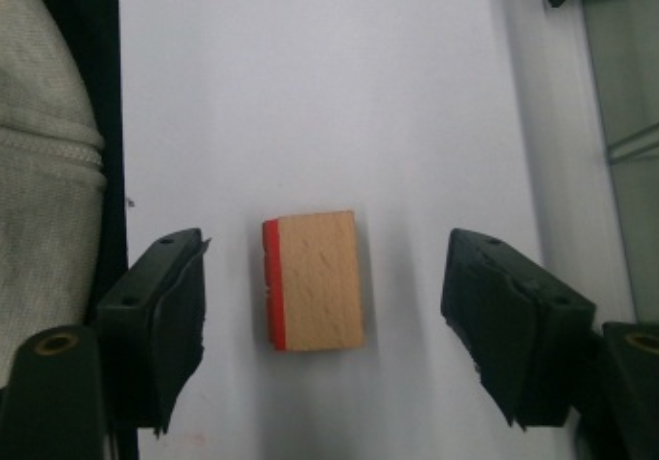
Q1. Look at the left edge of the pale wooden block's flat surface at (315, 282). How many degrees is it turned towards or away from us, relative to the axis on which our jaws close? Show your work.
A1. Normal (right, down, forward): (-0.02, -0.03, -1.00)
Line between the fingertips: (0.99, 0.01, 0.10)
Result: Away by 7°

